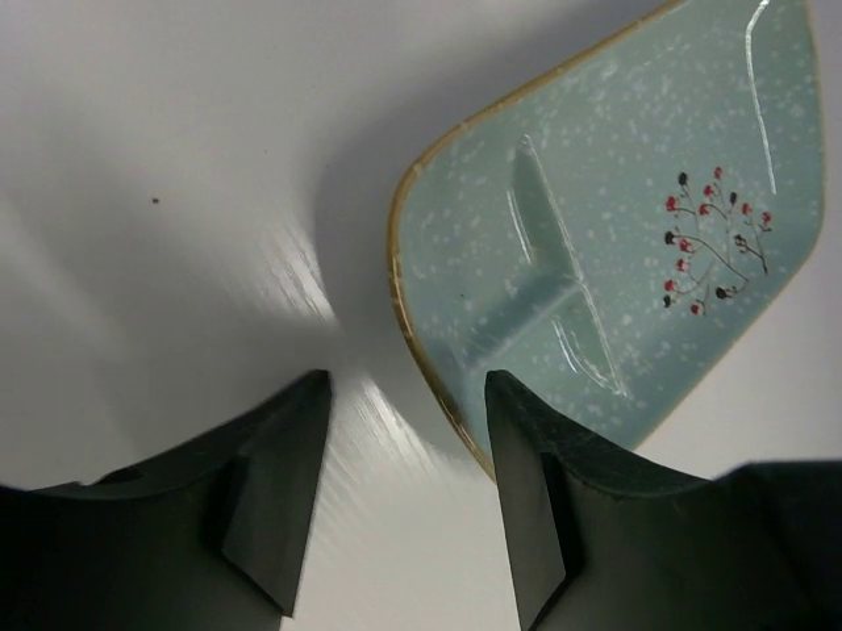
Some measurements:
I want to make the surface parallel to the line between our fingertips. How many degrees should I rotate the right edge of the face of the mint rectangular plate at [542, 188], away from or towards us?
Turn it towards us by 33°.

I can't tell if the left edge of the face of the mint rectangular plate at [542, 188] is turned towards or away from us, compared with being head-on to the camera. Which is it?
Towards.

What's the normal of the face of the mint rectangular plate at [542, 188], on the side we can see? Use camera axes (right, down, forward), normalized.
(0.53, 0.23, -0.81)

